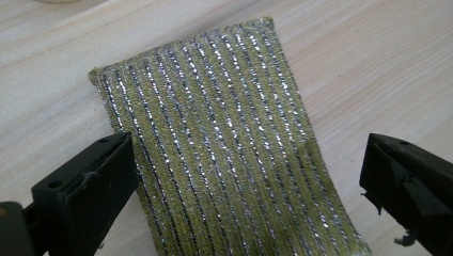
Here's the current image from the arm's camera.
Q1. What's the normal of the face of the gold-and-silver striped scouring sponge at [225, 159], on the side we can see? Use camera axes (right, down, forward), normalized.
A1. (0.12, -0.14, -0.98)

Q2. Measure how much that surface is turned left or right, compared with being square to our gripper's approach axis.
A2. Right by 8°.

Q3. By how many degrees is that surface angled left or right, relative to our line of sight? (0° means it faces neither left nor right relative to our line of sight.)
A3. Right by 7°.

